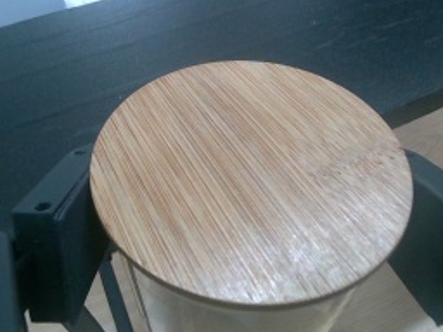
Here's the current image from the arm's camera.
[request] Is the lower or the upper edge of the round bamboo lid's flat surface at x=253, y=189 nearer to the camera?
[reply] Lower.
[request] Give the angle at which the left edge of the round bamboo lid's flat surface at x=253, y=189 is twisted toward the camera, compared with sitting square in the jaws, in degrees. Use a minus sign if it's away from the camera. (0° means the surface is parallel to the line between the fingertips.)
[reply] -1
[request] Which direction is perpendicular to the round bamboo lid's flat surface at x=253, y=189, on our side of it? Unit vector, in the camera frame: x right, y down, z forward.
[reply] [0.01, -0.62, -0.78]
